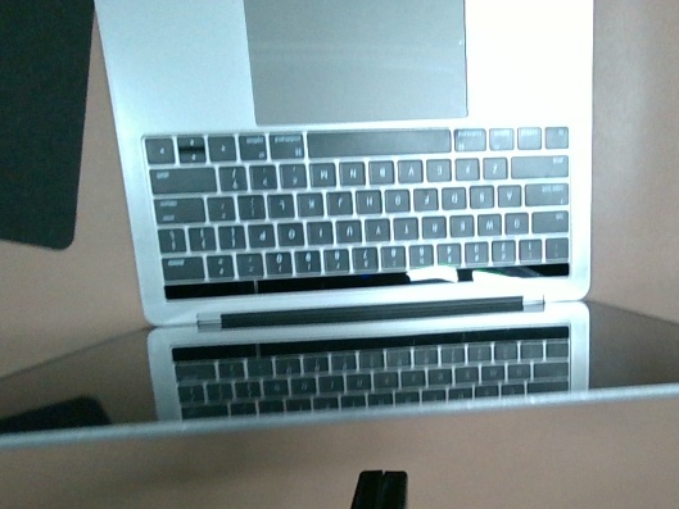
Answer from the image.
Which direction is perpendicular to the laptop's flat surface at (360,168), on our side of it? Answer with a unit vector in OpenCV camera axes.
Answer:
x=-0.05, y=0.06, z=-1.00
